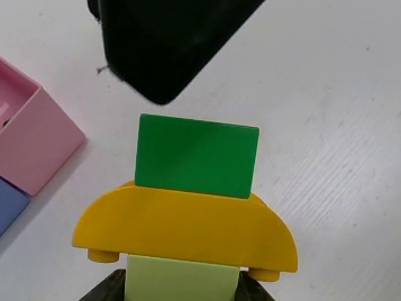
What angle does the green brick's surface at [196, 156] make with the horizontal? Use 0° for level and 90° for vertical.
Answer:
35 degrees
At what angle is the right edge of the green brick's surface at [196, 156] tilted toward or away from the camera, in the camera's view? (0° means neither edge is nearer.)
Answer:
Toward the camera by 1 degree
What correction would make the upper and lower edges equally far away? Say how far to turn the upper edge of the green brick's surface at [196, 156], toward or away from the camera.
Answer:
Turn it away from the camera by 2 degrees
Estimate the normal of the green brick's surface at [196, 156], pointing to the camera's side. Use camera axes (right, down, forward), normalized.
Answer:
x=0.00, y=0.02, z=-1.00
